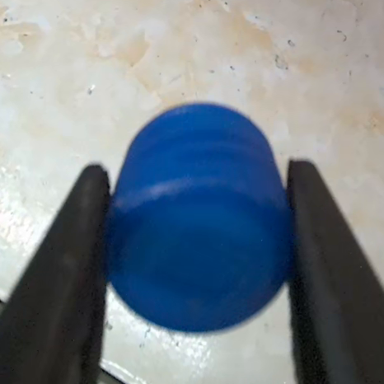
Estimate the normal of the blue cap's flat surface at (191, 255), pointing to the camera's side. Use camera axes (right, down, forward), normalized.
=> (-0.04, 0.67, -0.74)
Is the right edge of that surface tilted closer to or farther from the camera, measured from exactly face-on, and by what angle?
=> closer by 3 degrees
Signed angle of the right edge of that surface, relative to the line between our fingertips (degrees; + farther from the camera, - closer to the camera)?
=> -1
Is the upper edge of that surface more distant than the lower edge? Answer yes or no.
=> no
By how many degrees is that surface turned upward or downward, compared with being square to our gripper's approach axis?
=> up by 12 degrees
